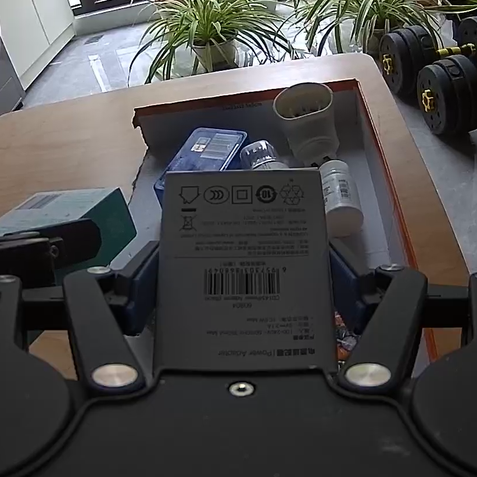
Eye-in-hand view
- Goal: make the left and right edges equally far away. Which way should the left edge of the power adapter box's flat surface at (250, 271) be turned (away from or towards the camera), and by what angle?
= turn it 4° towards the camera
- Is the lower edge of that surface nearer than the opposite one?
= yes
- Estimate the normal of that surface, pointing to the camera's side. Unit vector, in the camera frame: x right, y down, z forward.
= (-0.08, -0.50, -0.86)
